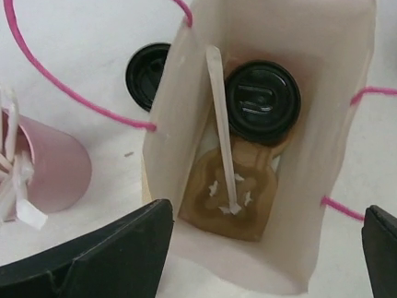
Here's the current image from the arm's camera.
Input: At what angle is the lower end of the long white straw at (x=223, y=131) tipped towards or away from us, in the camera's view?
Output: 44° away
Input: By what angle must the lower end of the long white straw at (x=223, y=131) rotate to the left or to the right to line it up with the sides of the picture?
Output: Turn it 8° left
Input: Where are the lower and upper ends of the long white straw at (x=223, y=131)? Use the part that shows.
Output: (x=234, y=213) and (x=212, y=45)
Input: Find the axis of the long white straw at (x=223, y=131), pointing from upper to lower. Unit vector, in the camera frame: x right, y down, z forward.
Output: (0.14, 0.71, 0.69)
